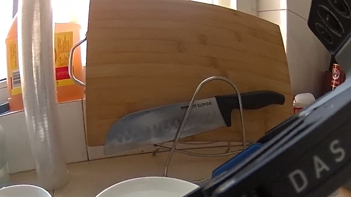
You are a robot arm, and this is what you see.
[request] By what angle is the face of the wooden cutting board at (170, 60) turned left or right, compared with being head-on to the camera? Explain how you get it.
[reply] Normal (right, down, forward): (0.28, -0.23, -0.93)
Result: 16° right
